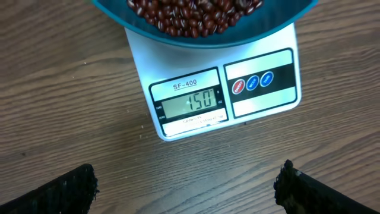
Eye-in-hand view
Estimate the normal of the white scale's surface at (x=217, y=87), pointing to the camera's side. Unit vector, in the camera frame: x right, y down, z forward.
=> (0.06, 0.26, -0.96)
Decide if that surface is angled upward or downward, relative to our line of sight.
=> Down
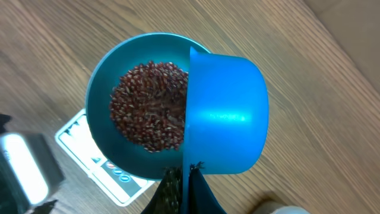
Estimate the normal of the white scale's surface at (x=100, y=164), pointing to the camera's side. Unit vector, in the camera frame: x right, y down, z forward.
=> (0.04, 0.06, -1.00)
